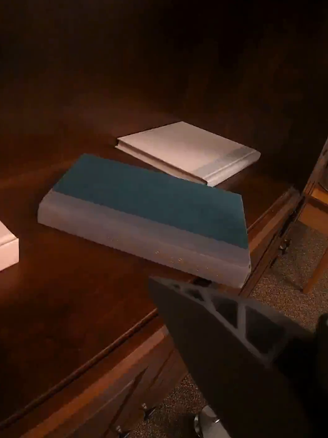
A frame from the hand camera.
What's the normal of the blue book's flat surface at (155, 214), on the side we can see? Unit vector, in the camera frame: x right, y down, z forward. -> (0.27, -0.79, -0.56)
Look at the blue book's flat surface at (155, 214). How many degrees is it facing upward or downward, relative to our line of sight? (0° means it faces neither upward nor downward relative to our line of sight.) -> 55° up
